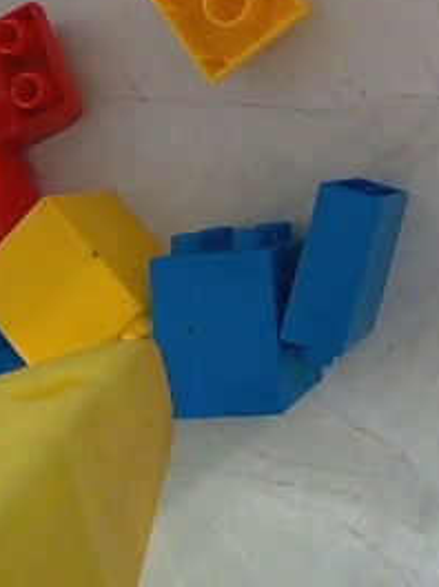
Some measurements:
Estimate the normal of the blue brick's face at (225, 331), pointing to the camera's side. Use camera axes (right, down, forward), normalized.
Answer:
(-0.39, 0.16, -0.91)
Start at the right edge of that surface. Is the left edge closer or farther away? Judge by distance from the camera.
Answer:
farther away
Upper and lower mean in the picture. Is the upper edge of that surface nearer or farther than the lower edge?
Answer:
nearer
